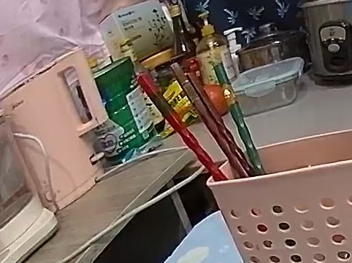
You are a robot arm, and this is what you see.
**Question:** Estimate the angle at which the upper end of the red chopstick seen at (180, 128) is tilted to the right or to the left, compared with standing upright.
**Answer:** left by 17 degrees

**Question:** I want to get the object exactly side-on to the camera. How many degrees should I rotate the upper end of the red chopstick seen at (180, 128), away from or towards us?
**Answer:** turn it towards us by 1 degree

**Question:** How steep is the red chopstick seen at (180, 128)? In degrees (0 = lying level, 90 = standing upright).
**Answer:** 70 degrees

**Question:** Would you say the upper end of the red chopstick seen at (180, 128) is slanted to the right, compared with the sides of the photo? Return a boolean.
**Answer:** false

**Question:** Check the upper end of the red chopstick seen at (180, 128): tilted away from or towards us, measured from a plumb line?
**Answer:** away

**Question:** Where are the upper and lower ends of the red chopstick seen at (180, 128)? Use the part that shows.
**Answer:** (138, 73) and (223, 183)

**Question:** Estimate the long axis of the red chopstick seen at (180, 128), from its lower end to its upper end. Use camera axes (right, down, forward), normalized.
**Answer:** (-0.64, -0.77, 0.02)

